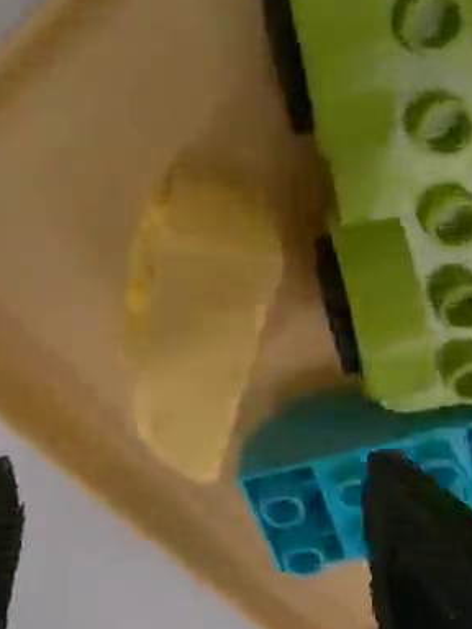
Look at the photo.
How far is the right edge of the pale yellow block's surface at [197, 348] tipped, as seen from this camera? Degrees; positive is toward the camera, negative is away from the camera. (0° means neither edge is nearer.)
4
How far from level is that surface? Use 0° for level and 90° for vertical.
2 degrees
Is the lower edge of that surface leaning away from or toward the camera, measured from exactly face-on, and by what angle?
Away by 32 degrees
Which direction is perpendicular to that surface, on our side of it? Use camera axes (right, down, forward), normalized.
[0.00, 0.48, -0.88]
